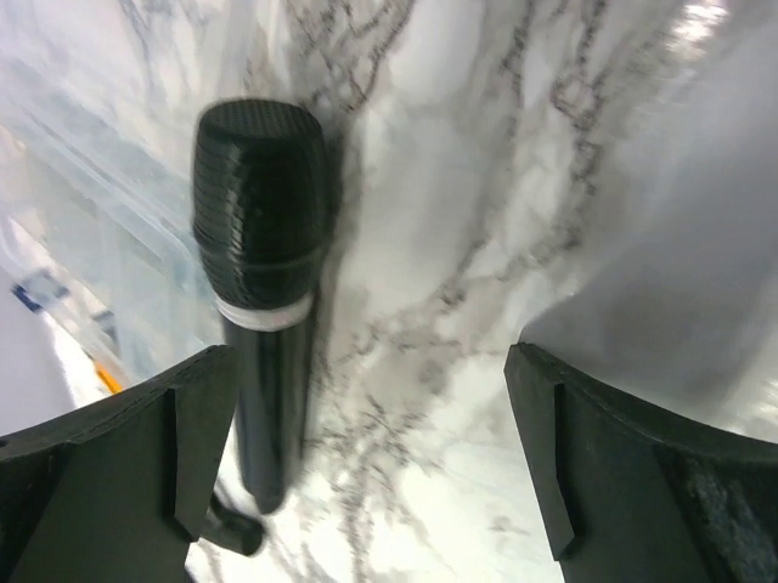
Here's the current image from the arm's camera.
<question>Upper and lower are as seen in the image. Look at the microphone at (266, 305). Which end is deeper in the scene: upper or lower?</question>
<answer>lower</answer>
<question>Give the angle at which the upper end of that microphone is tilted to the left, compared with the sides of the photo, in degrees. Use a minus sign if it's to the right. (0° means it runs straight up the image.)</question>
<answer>4</answer>
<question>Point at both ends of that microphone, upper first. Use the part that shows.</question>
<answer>(253, 99) and (280, 511)</answer>
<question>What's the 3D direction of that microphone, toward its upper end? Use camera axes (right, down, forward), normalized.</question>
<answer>x=0.12, y=-0.75, z=-0.66</answer>
